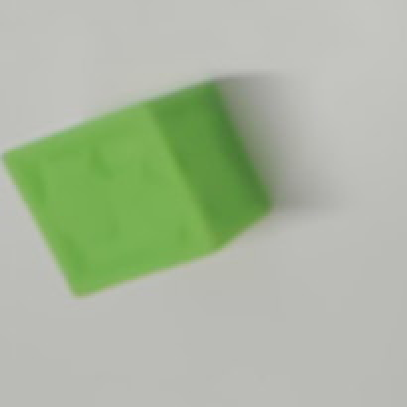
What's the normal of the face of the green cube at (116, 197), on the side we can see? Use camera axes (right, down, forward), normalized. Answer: x=-0.41, y=0.22, z=-0.89
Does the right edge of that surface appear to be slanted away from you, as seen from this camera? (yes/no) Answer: no
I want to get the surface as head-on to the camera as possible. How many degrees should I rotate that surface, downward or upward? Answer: turn it 14° upward
